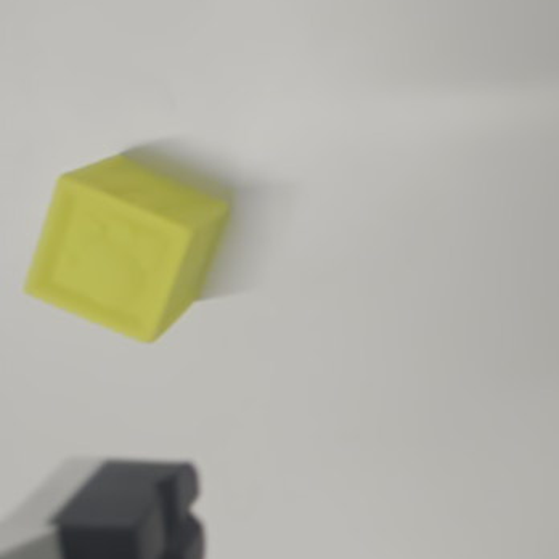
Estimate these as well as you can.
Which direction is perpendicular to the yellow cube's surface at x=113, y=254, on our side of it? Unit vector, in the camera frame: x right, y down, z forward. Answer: (-0.25, 0.18, -0.95)
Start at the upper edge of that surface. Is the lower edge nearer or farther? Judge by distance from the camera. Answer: Farther
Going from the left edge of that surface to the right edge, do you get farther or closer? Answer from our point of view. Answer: Closer
